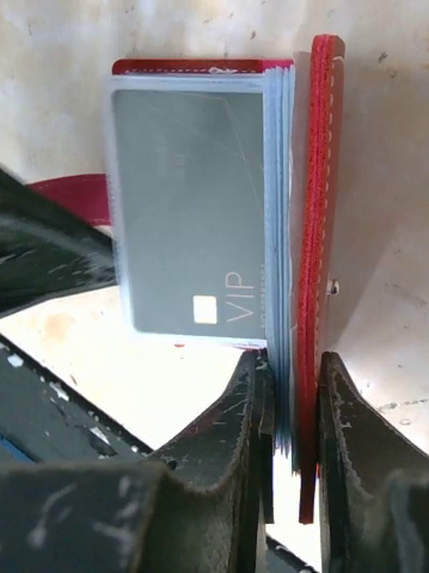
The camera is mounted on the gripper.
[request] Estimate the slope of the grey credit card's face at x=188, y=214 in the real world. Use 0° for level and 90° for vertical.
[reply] 14°
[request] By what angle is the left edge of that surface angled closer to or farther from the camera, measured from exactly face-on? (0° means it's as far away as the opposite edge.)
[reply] 23° farther
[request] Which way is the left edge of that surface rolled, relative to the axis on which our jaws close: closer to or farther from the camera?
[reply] Farther
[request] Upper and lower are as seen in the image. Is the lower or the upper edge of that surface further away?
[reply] Lower
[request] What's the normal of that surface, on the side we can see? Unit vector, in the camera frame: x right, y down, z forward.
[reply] [-0.34, 0.35, -0.87]
